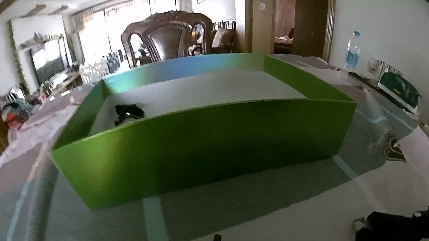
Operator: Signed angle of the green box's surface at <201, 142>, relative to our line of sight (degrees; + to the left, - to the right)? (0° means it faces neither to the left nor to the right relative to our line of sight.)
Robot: -17
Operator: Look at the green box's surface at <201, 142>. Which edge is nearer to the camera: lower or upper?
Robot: upper
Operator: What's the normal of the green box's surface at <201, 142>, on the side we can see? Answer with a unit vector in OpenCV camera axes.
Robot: x=0.28, y=0.47, z=-0.84
